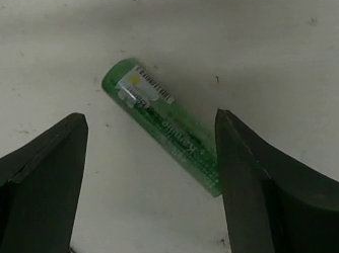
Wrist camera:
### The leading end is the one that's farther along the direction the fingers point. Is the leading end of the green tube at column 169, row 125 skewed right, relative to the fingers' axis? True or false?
False

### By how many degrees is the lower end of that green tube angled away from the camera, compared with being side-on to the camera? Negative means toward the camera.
3

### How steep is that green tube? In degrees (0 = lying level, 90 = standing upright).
0 degrees

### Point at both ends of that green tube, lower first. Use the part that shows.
column 227, row 187 and column 113, row 66

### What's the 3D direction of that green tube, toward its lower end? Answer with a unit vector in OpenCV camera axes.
x=0.69, y=0.72, z=0.05

